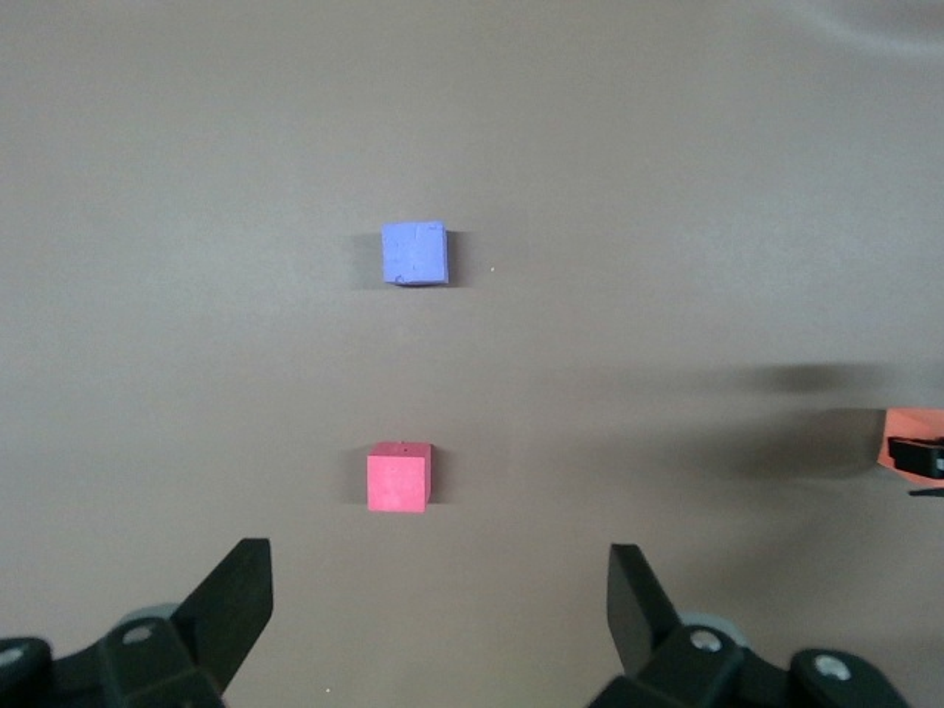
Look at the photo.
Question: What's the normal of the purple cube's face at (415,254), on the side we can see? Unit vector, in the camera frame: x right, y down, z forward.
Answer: (-0.01, 0.07, -1.00)

